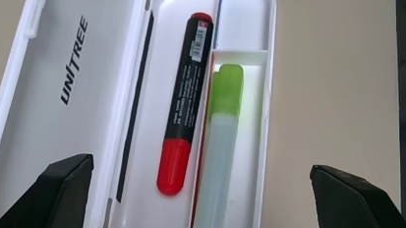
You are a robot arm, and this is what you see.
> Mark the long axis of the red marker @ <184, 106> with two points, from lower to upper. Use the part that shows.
<166, 195> and <202, 13>
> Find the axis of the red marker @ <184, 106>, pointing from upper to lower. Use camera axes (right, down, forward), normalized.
(-0.16, 0.91, -0.38)
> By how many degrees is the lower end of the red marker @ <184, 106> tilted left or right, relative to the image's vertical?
11 degrees left
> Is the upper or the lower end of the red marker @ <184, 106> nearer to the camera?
lower
